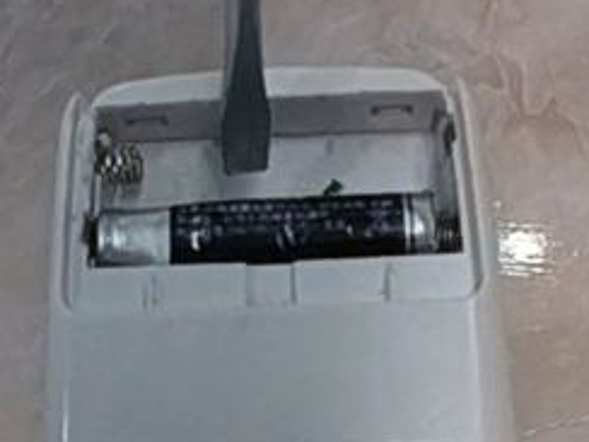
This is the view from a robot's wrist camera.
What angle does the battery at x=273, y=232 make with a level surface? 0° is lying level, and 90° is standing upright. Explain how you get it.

Ends: right x=457, y=221; left x=90, y=242
Axis, left to right (right, down, forward): (1.00, -0.06, -0.02)
Up: (-0.34, -0.52, -0.78)
Result: 17°

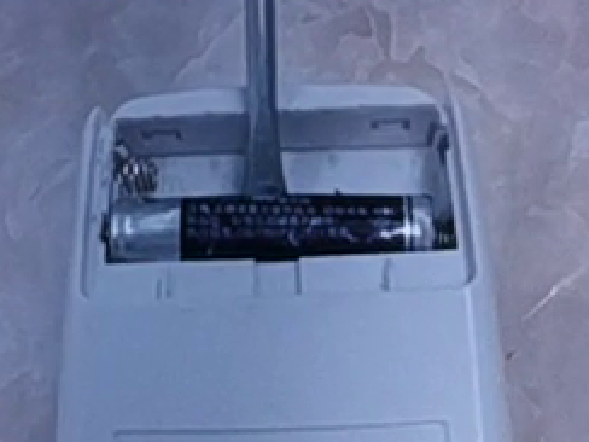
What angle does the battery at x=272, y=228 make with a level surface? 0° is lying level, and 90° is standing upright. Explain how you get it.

Ends: right x=437, y=223; left x=106, y=233
Axis, left to right (right, down, forward): (1.00, -0.03, 0.08)
Up: (-0.26, -0.52, -0.81)
Result: 18°

